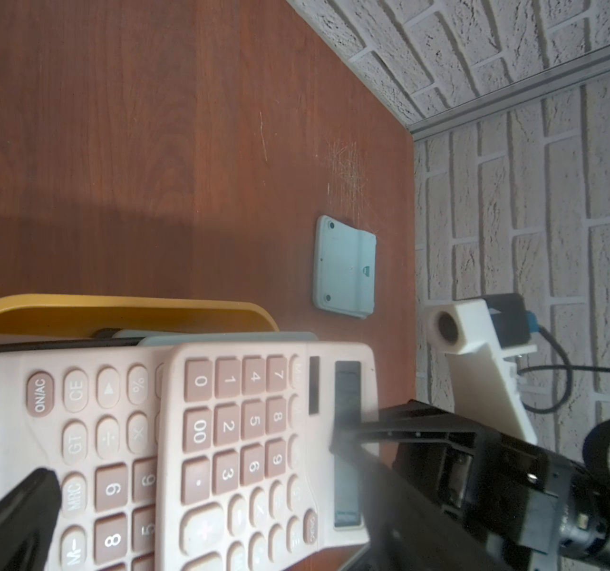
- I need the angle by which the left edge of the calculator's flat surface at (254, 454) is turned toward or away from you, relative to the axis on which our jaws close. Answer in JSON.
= {"direction": "toward", "degrees": 38}
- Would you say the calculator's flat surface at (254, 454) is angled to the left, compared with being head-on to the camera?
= No
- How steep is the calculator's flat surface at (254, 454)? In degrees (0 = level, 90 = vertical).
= 3 degrees
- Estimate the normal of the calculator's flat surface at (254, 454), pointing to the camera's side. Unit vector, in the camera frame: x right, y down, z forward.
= (0.81, -0.06, -0.59)
